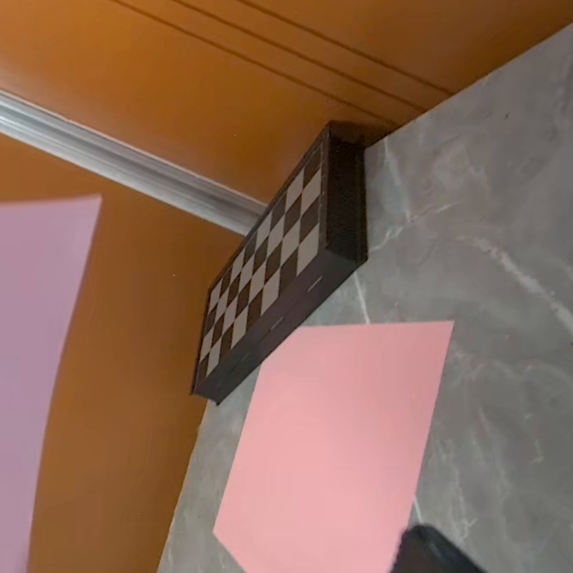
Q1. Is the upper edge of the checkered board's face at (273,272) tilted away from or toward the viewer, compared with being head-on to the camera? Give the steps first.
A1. Normal (right, down, forward): x=-0.87, y=-0.35, z=-0.34
Result: Away.

